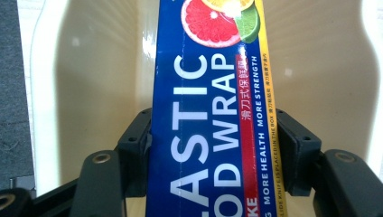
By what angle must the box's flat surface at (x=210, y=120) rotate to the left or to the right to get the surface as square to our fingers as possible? 0°
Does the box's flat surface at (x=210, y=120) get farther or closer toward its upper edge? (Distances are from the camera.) farther
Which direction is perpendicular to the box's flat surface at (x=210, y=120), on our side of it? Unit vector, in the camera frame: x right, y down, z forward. [0.00, -0.23, -0.97]
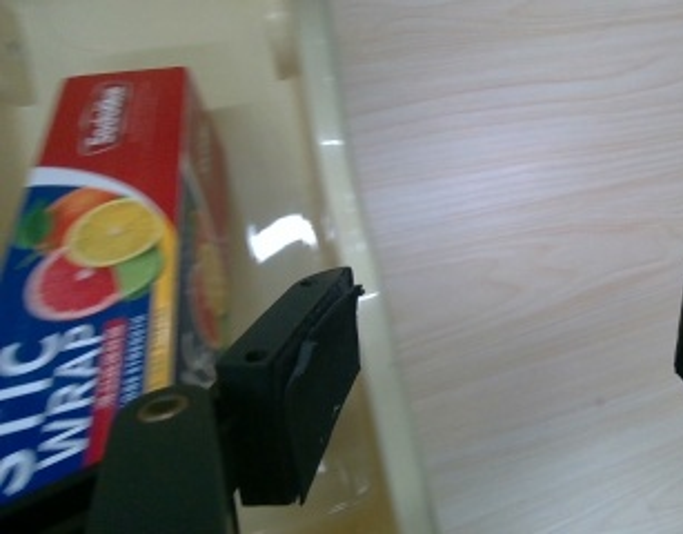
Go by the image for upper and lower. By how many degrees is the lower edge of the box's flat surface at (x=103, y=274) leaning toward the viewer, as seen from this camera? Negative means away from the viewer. 40
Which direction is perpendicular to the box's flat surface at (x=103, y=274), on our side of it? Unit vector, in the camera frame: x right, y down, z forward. [-0.08, -0.60, -0.79]
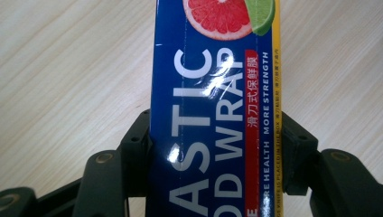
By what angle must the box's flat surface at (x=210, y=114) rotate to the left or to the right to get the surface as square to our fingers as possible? turn it to the right by 2°
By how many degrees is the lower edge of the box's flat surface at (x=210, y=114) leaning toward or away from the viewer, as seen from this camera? toward the viewer by 5°
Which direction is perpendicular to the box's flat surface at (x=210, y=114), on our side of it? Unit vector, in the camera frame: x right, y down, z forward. [-0.03, -0.11, -0.99]
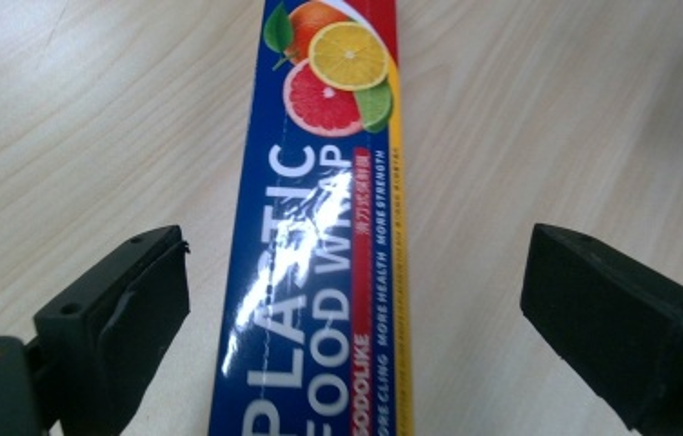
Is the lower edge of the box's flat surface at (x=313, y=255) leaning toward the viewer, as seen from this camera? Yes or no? yes
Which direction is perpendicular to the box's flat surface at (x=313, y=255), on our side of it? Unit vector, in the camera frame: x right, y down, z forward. [0.11, -0.37, -0.92]
